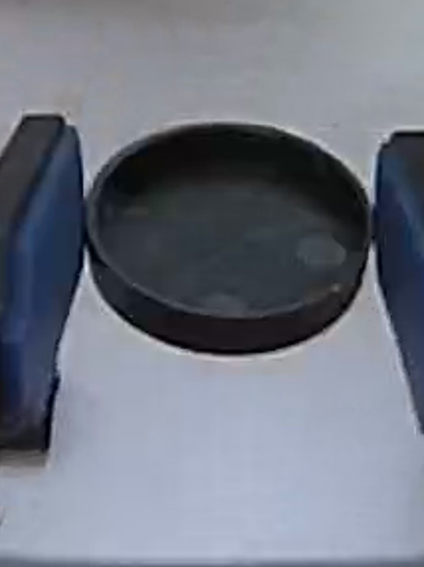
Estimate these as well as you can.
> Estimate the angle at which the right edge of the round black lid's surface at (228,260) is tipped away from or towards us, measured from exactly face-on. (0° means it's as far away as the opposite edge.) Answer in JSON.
{"direction": "towards", "degrees": 1}
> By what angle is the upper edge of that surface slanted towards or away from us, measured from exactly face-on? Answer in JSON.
{"direction": "away", "degrees": 41}
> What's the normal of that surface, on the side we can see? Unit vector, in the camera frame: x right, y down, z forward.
x=-0.02, y=-0.64, z=-0.77
